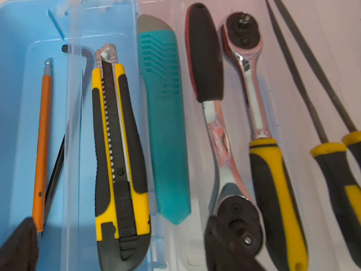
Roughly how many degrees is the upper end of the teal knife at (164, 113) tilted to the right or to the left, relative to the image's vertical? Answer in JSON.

{"direction": "left", "degrees": 5}

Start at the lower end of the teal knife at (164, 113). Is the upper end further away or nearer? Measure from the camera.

further away

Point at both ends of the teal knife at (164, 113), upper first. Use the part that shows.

(155, 12) and (175, 224)

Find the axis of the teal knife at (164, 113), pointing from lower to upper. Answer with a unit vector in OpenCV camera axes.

[-0.10, -0.99, 0.13]

